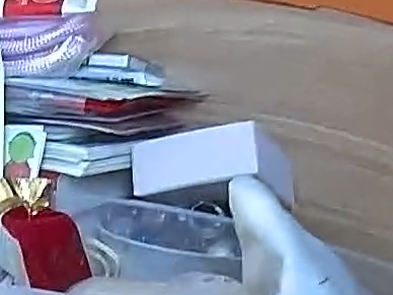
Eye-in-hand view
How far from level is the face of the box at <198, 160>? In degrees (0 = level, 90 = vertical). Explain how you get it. Normal (right, down, forward): (-0.39, -0.26, -0.88)
Up: (0.16, -0.98, -0.08)
Result: 75 deg
